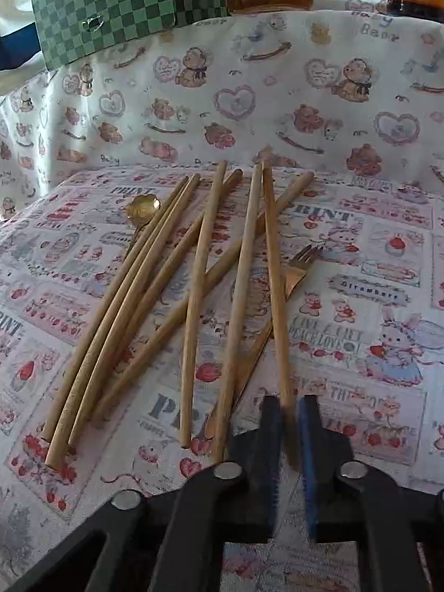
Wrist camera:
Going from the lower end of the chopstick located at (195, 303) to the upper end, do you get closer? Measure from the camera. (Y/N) N
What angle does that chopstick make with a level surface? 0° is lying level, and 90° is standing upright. 2 degrees
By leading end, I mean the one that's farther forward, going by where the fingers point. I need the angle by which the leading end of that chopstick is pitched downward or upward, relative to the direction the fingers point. 37 degrees up
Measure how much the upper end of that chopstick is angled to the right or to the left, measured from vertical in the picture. 8 degrees right
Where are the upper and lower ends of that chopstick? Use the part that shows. (220, 160) and (182, 447)
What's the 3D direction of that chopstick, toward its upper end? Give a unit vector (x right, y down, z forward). [0.05, -0.74, 0.67]
